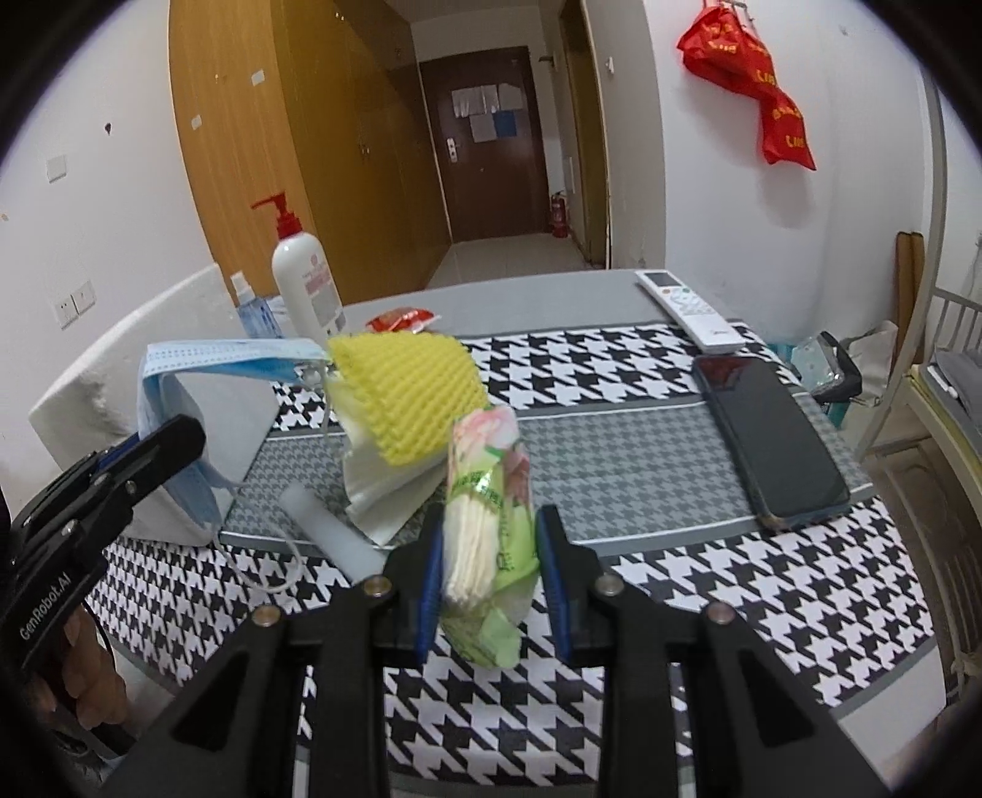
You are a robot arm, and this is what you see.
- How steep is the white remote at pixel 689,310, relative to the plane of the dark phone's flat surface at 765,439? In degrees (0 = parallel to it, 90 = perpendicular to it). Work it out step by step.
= Ends: right 735,357; left 639,266
Axis, left to right (right, down, forward): x=0.05, y=0.61, z=-0.79
Other normal: x=-0.16, y=-0.79, z=-0.60
Result: 1 degree.
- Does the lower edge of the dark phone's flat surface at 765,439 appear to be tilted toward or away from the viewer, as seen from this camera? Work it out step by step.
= Normal (right, down, forward): x=-0.16, y=-0.79, z=-0.60
Result: Toward.
